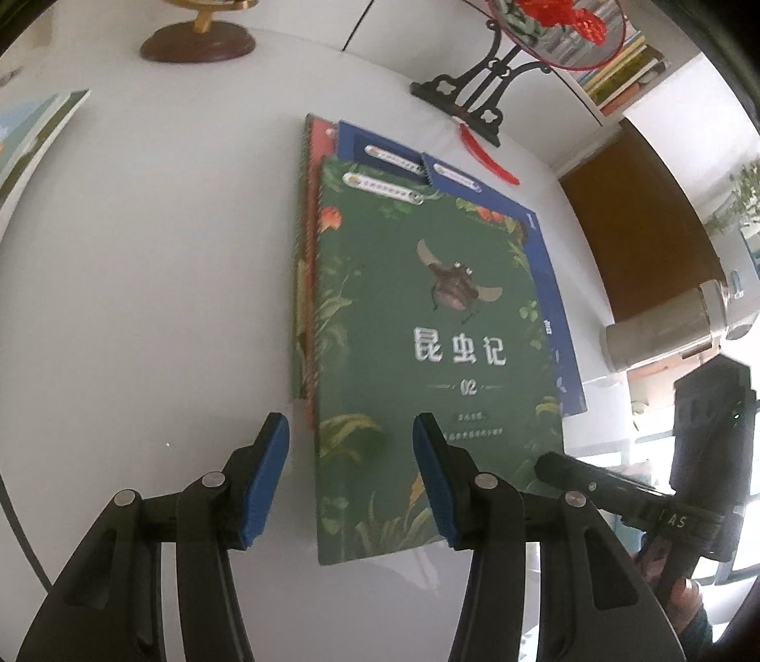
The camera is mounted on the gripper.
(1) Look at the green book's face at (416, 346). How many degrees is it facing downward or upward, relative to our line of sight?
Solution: Up by 19°.
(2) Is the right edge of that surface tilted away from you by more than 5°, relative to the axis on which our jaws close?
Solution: Yes.
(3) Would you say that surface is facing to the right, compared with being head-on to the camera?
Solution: Yes.
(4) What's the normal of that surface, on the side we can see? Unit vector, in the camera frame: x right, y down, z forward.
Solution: (0.42, -0.32, -0.85)
